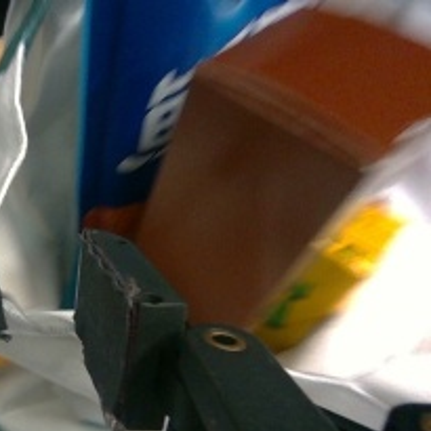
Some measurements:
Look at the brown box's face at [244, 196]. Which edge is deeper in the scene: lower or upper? The lower edge
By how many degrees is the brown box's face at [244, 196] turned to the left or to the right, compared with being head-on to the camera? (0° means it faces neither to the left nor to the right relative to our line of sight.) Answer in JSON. {"direction": "left", "degrees": 30}
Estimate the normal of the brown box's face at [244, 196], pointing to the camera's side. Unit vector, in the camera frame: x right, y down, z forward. x=-0.50, y=0.40, z=-0.77
